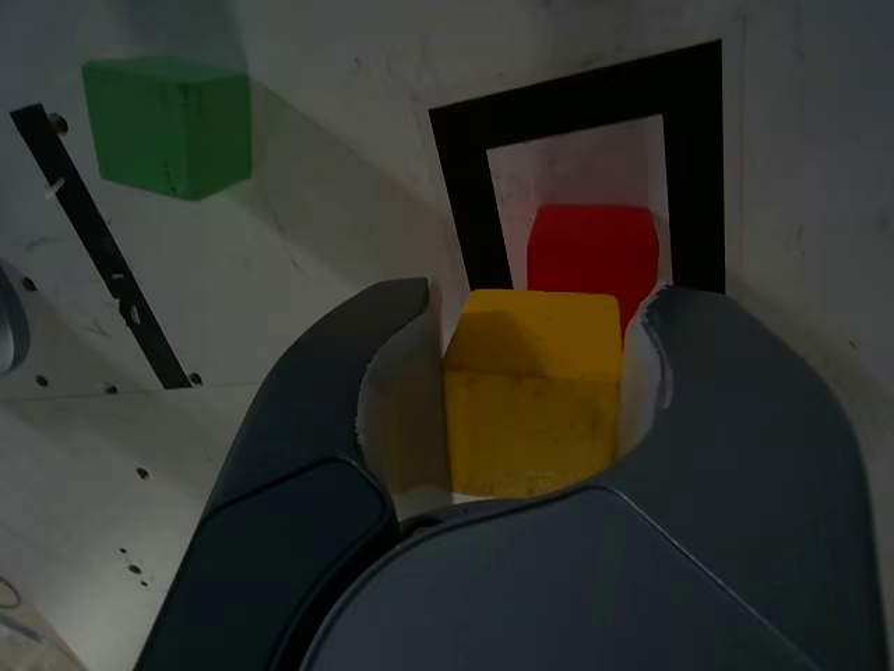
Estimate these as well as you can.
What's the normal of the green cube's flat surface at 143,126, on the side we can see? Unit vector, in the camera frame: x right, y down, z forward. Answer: x=-0.23, y=0.46, z=-0.86
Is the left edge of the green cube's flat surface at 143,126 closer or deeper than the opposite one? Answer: Deeper
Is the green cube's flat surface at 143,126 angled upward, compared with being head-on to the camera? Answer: No
